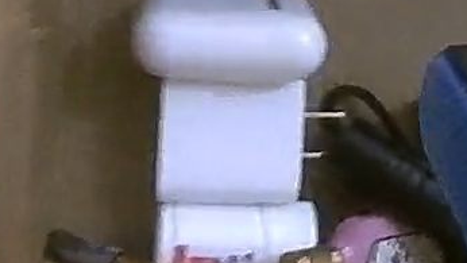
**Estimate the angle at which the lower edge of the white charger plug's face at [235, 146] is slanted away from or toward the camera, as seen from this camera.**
Away by 11°.

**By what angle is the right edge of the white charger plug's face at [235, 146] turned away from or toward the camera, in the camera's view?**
Away by 6°.

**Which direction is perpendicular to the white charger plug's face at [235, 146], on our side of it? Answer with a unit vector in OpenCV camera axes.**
(0.10, 0.17, -0.98)

